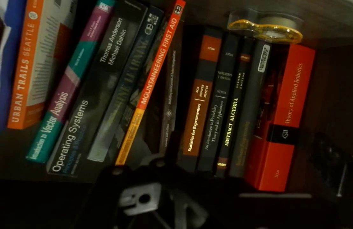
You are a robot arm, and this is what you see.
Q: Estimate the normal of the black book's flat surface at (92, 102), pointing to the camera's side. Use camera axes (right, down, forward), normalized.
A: (0.33, 0.19, -0.92)
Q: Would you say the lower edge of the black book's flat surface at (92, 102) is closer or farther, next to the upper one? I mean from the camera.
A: Farther.
